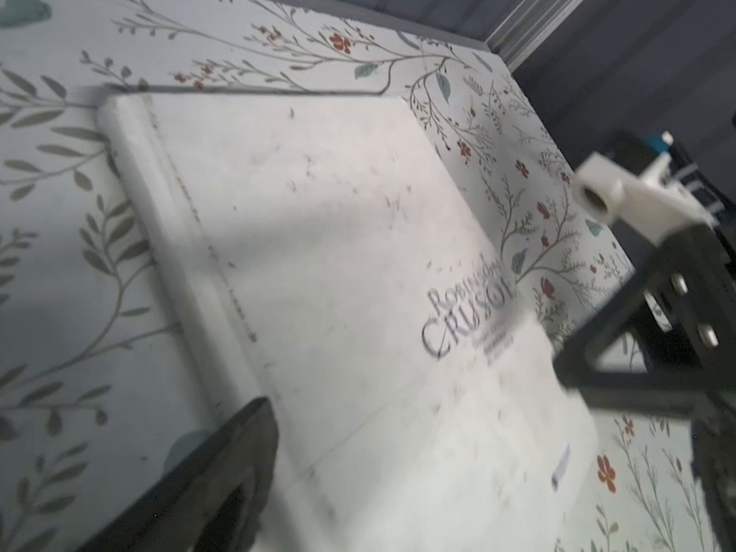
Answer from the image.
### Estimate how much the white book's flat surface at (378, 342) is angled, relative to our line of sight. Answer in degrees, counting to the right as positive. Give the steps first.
Normal (right, down, forward): (0.50, -0.40, -0.77)
Result: 32

